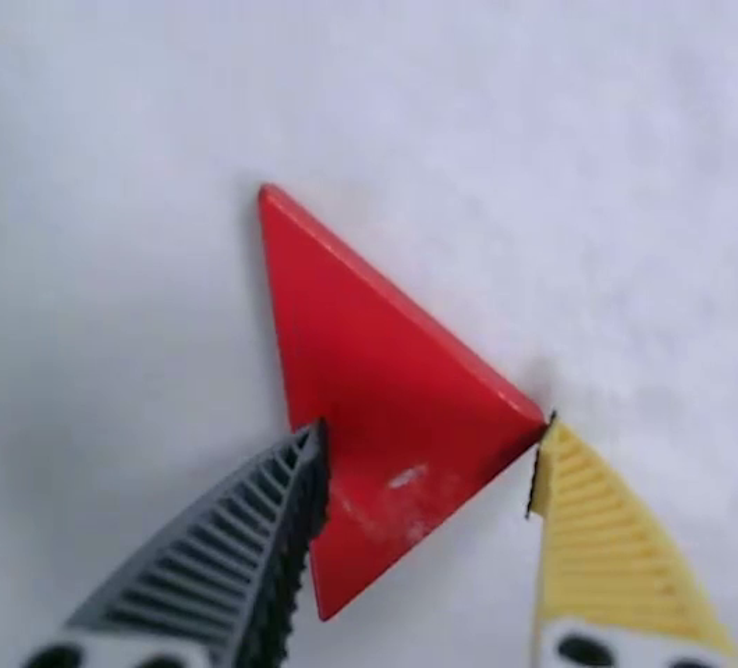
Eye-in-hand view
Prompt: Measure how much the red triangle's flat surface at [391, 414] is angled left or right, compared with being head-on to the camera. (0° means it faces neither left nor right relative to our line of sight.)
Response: left by 8°

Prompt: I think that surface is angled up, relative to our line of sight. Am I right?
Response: no

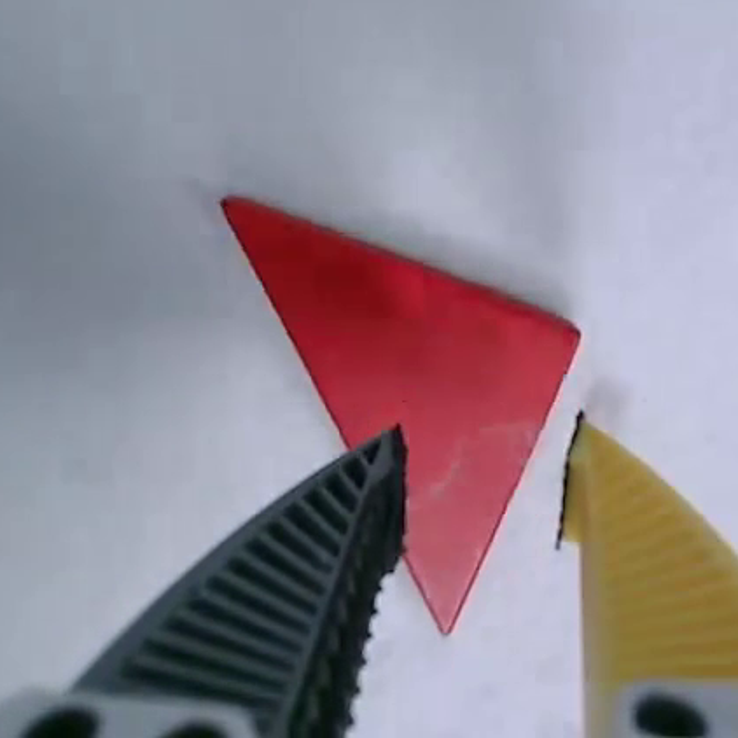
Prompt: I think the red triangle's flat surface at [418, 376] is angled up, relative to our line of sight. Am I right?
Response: no

